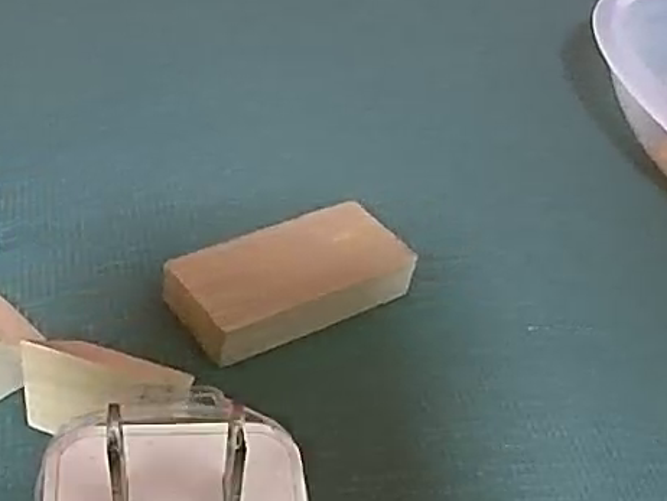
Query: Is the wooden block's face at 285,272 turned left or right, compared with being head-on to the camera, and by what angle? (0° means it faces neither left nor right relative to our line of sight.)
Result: right by 13°
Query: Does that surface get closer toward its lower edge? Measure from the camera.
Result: yes
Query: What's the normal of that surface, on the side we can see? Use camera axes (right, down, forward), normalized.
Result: (0.20, -0.71, -0.67)
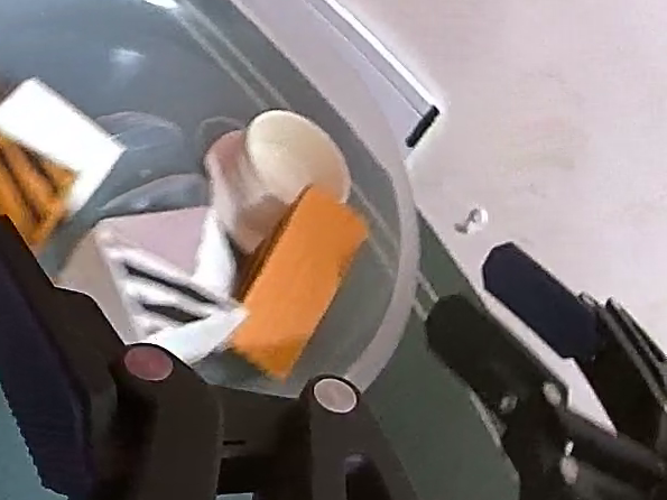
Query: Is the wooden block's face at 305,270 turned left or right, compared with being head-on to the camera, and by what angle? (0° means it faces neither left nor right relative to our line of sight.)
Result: right by 33°
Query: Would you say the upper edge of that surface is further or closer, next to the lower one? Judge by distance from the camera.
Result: further
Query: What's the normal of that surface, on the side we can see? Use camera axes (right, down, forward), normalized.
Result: (0.57, -0.21, -0.79)
